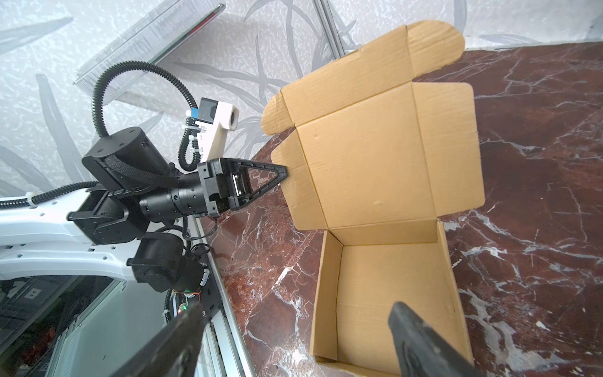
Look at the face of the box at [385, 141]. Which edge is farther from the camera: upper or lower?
lower
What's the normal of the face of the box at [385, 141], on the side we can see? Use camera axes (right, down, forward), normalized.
(-0.38, 0.47, -0.80)
